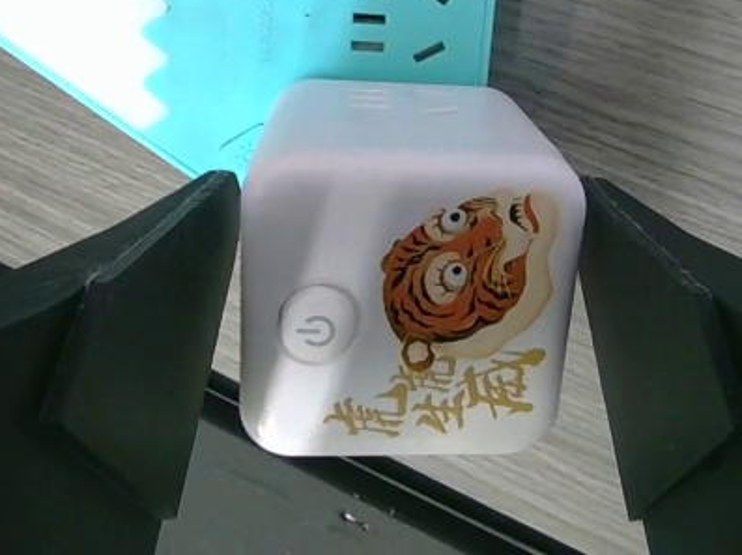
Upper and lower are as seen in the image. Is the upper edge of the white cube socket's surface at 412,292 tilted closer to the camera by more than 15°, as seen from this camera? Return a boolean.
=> True
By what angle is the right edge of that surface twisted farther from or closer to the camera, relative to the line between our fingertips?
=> 5° farther.
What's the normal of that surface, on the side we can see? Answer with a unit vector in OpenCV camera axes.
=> (0.03, 0.43, -0.90)
